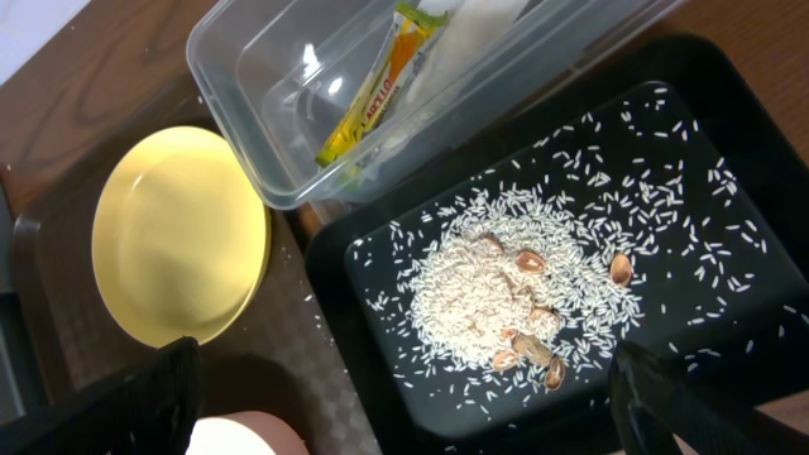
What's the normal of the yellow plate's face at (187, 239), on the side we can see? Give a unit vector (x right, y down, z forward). [-0.29, -0.06, -0.96]
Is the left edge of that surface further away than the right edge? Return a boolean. true
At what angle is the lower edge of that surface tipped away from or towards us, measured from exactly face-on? 3 degrees towards us
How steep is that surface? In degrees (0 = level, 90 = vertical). 1 degree
